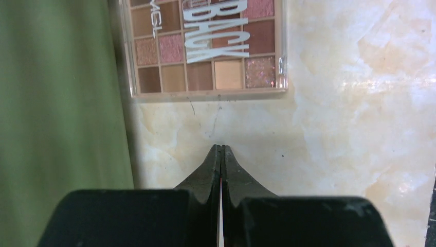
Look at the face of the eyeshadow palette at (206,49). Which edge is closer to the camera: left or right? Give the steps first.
Normal (right, down, forward): [-0.35, 0.20, -0.92]
Result: right
